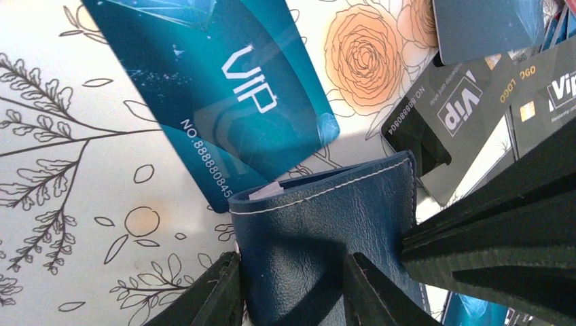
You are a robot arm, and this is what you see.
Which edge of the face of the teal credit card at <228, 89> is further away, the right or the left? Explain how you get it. Normal (right, down, forward): x=0.44, y=0.10, z=-0.89
Result: right
